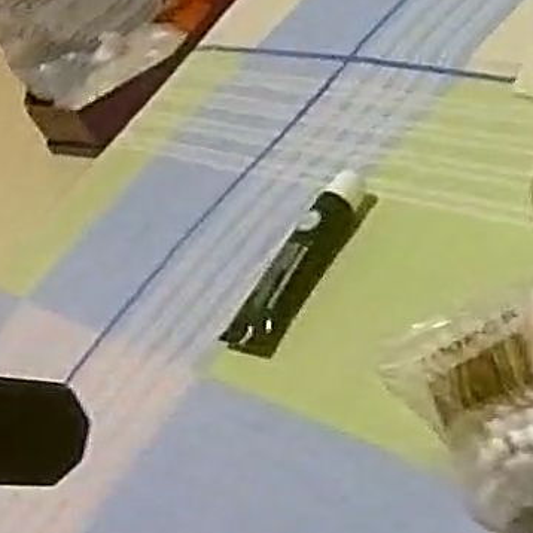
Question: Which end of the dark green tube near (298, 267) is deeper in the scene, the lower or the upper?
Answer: The upper end

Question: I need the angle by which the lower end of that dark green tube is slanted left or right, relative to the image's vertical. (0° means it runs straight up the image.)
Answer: Left by 33 deg

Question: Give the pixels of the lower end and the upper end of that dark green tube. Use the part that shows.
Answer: (240, 358) and (358, 178)

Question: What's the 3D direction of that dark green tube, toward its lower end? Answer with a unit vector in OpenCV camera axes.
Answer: x=-0.54, y=0.78, z=-0.33

